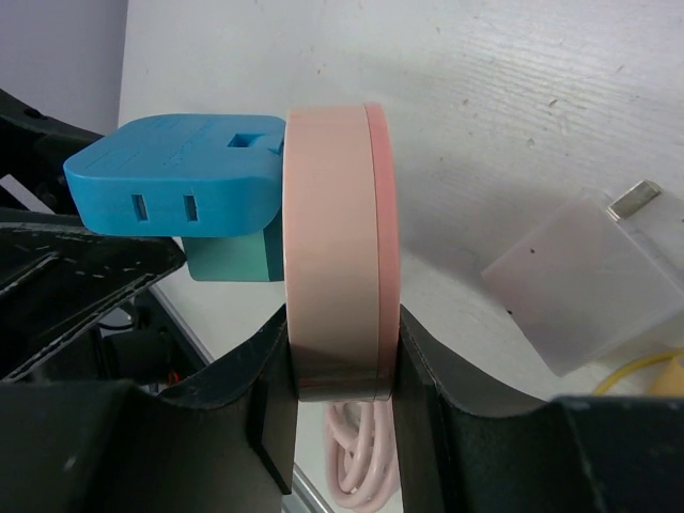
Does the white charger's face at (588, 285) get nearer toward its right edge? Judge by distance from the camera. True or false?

True.

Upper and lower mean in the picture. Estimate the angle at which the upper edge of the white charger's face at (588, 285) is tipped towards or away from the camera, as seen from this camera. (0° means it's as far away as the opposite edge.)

Towards by 7 degrees.

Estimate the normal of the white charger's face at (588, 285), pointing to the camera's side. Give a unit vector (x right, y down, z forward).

(-0.69, 0.07, -0.72)

